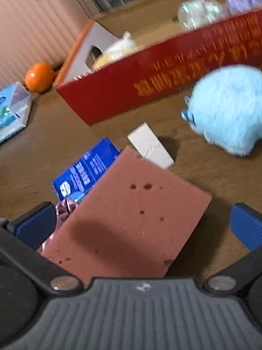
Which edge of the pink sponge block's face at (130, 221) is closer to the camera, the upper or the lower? lower
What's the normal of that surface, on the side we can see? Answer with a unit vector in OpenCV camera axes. x=0.05, y=-0.41, z=-0.91
